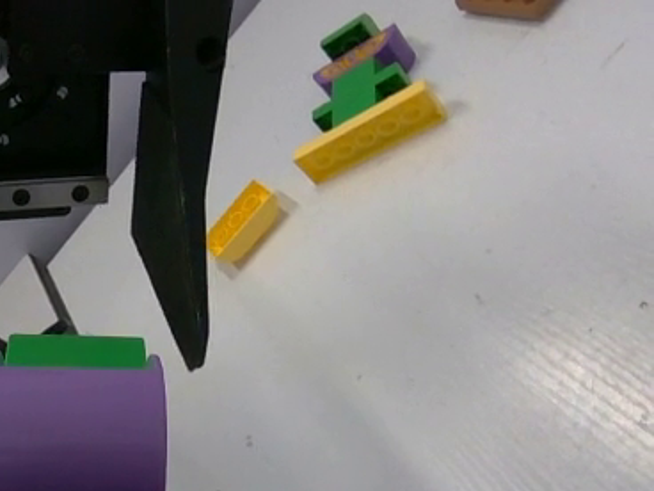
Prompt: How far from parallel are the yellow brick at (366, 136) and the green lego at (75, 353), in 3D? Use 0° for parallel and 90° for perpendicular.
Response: 48°

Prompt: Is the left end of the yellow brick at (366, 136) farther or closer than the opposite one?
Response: farther

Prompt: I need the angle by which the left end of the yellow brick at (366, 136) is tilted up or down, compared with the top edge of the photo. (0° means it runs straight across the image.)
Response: down by 29°

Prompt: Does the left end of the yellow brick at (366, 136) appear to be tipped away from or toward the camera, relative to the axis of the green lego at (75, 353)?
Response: away from the camera

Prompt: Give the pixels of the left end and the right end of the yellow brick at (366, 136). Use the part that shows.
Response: (300, 172) and (439, 96)

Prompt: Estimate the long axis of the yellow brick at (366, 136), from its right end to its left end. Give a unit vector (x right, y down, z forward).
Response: (-0.85, 0.37, 0.38)

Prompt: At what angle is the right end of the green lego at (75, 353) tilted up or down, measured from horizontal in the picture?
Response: down by 1°

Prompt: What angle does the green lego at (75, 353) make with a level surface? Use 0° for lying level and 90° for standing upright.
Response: 48°

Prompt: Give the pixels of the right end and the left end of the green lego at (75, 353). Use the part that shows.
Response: (146, 354) and (4, 352)

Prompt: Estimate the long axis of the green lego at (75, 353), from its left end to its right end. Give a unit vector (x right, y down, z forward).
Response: (0.95, 0.05, 0.31)

